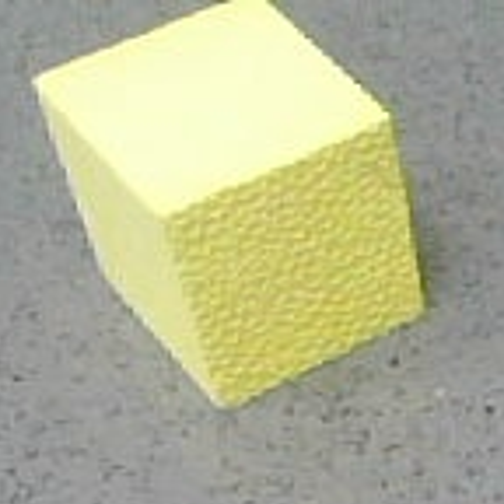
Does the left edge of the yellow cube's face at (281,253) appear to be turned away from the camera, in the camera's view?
no
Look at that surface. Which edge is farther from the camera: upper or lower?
lower
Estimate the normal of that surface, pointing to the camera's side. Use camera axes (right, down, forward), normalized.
(0.47, 0.50, -0.73)
